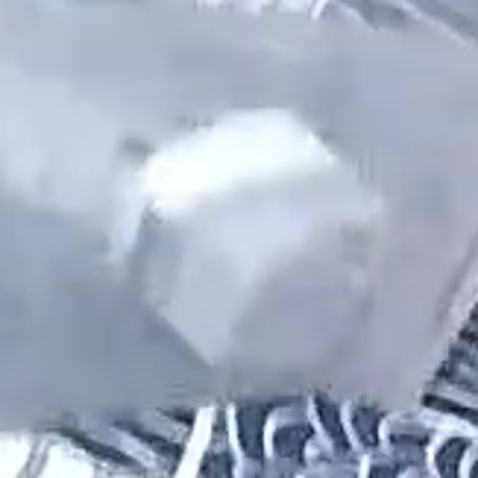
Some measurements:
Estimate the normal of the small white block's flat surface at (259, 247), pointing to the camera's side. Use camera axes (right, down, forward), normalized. [0.60, 0.60, -0.53]
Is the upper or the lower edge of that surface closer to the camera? The upper edge.
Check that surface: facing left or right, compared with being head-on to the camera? Right.
